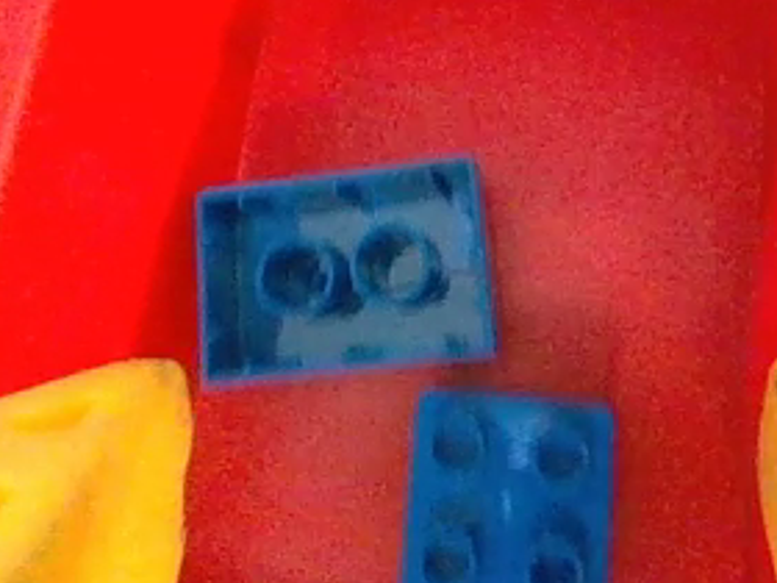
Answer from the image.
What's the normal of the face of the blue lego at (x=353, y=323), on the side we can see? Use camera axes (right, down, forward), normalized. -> (-0.25, -0.05, -0.97)
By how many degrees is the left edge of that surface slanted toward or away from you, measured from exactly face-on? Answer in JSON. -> {"direction": "away", "degrees": 16}
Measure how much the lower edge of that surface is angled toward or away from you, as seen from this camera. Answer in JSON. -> {"direction": "toward", "degrees": 1}
